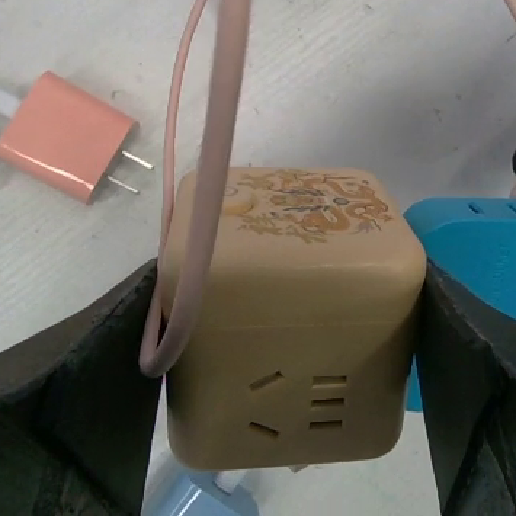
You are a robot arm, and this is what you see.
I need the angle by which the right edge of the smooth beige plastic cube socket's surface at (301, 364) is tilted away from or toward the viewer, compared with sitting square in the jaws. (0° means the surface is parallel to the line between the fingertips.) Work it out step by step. Normal (right, down, forward): (0.07, 0.46, -0.89)
Line between the fingertips: (0.99, 0.01, -0.10)
Result: Away by 9 degrees.
